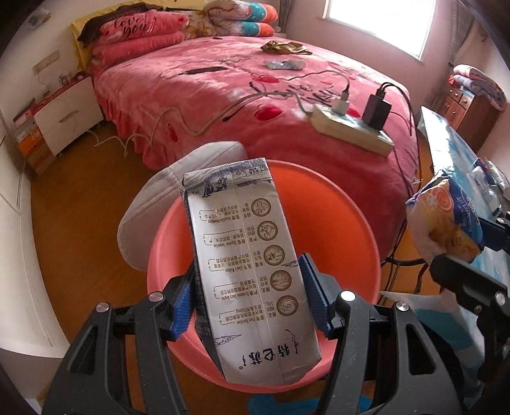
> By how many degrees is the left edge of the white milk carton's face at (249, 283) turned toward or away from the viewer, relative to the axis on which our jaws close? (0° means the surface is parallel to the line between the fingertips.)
5 deg toward the viewer
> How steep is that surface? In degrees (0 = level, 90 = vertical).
10 deg
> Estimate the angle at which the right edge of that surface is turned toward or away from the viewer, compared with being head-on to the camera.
5 deg away from the viewer
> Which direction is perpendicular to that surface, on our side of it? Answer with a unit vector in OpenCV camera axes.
(0.11, -0.41, -0.90)
